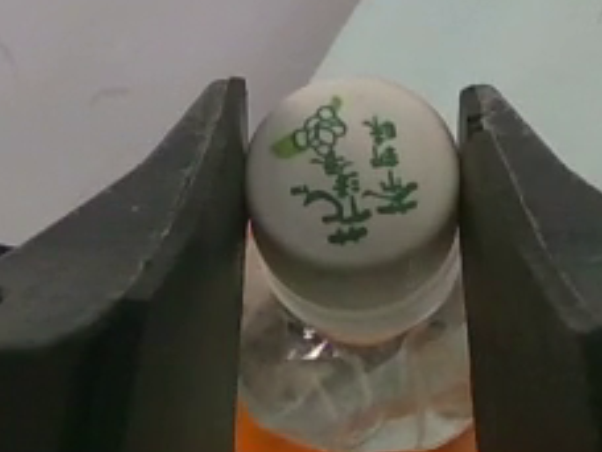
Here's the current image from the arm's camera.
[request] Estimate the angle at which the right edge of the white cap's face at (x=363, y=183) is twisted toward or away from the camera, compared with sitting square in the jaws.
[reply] 0 deg.
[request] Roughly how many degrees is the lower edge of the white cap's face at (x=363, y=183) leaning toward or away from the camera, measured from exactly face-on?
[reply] 5 deg toward.
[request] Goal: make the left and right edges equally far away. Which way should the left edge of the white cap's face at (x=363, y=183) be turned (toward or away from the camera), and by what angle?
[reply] Turn it 1 deg toward the camera.
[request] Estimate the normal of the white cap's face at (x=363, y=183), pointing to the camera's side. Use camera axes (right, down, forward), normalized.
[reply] x=-0.07, y=-0.04, z=-1.00
